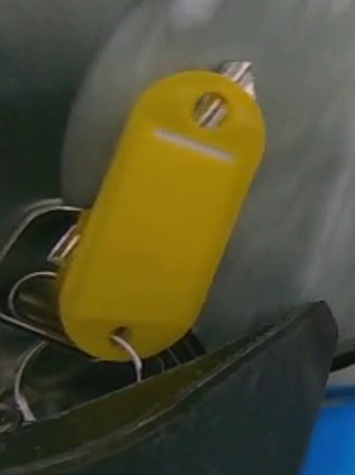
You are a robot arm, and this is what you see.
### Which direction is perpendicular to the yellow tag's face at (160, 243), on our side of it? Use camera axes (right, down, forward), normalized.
[0.25, 0.36, -0.90]

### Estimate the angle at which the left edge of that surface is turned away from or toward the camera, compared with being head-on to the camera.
Toward by 14°.

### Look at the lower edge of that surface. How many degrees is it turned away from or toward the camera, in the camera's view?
Away by 22°.

